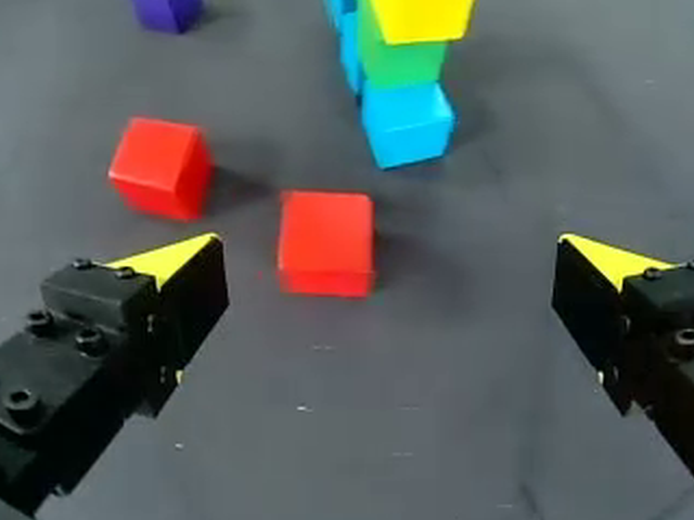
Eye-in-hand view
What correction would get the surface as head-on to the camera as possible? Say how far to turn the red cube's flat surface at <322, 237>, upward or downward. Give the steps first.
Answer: Normal (right, down, forward): x=0.01, y=-0.34, z=-0.94
Result: turn it 23 degrees down
